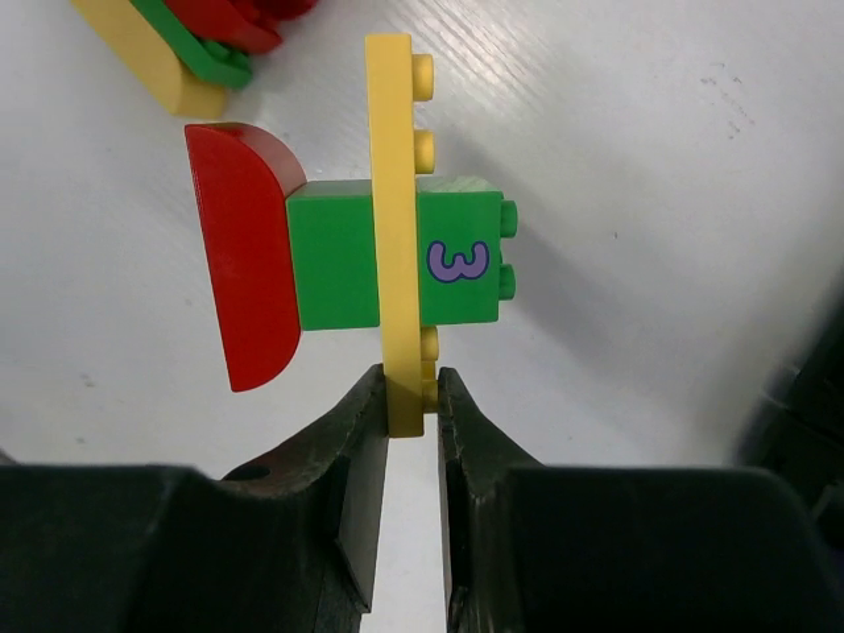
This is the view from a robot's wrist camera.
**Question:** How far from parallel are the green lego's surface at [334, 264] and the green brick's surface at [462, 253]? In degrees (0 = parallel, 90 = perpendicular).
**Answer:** 1°.

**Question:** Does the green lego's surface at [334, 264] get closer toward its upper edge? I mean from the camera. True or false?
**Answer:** True.

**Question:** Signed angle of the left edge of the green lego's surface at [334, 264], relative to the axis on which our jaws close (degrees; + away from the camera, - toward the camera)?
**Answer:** -4

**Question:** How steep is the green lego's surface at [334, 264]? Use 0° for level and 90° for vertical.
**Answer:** 13°.

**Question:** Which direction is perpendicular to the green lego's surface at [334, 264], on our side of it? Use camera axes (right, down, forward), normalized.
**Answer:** [0.03, 0.34, -0.94]

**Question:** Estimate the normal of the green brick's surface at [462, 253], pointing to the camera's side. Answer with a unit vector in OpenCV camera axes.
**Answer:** [0.02, 0.36, -0.93]

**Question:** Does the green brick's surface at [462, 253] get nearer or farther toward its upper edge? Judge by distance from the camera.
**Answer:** Nearer.

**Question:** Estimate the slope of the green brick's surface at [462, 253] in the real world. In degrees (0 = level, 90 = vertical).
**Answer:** 13°.

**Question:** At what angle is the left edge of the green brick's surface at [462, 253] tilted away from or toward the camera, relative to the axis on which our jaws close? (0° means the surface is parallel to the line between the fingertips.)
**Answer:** Toward the camera by 3°.

